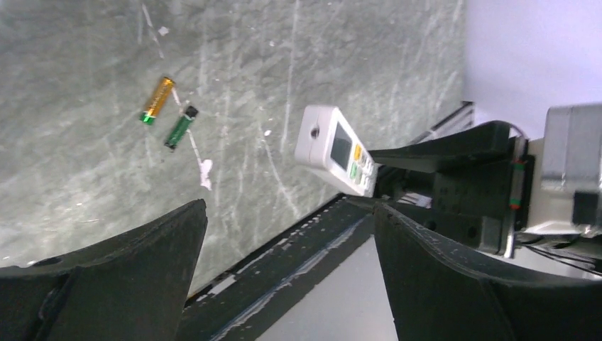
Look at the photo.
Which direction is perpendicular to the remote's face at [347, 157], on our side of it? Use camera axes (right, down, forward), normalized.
[0.88, 0.14, -0.44]

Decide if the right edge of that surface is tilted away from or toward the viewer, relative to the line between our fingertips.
Away.

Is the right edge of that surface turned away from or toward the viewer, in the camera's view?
Away.

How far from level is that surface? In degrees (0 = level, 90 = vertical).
21 deg.

